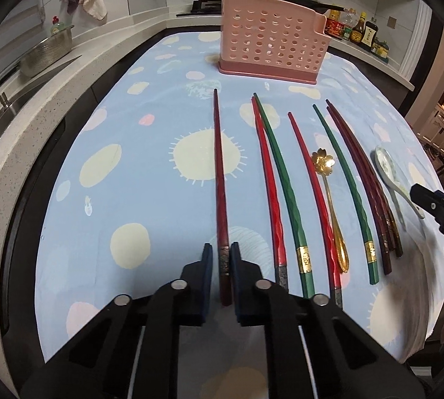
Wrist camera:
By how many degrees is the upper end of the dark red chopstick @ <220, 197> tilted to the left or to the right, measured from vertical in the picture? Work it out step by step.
Ends: upper <215, 89>; lower <225, 306>
Result: Left by 3°.

